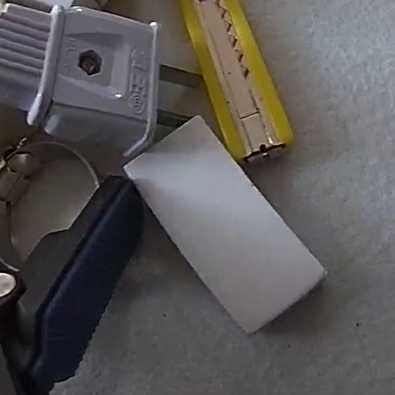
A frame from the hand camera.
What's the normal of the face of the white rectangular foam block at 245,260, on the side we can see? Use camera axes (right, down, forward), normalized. [-0.24, 0.00, -0.97]
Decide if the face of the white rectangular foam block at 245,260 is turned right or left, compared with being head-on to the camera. left
